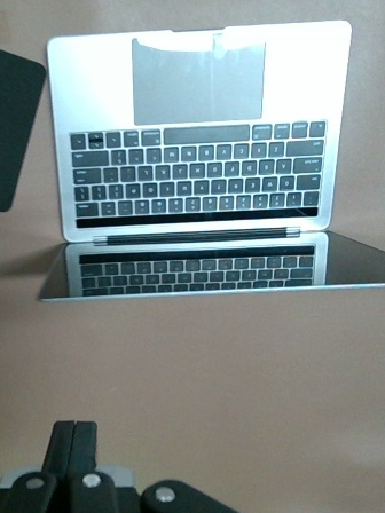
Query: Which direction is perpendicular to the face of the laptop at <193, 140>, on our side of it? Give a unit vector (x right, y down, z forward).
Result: x=0.19, y=0.28, z=-0.94
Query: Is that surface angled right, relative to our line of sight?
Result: yes
